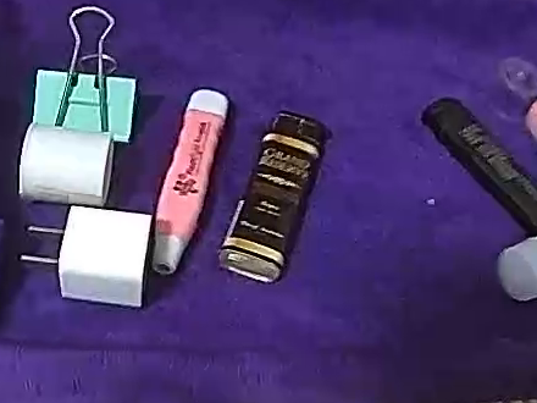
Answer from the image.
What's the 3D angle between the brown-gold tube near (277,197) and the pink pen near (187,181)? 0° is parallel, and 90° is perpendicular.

8°.

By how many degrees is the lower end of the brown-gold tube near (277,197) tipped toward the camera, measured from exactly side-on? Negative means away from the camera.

39

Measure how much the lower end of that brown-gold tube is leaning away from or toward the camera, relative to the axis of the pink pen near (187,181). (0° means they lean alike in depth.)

1° toward.

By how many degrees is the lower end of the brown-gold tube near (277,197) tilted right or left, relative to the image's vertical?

20° left.

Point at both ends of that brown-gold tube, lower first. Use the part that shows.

(246,279) and (307,116)

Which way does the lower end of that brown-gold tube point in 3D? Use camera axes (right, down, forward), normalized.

[-0.28, 0.73, -0.62]

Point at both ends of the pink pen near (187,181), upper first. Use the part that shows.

(213,90) and (162,272)

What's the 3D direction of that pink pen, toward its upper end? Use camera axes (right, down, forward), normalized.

[0.15, -0.78, 0.61]

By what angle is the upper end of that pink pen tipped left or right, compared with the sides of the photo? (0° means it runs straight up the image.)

16° right.

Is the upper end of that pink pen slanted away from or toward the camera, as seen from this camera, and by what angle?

39° away.

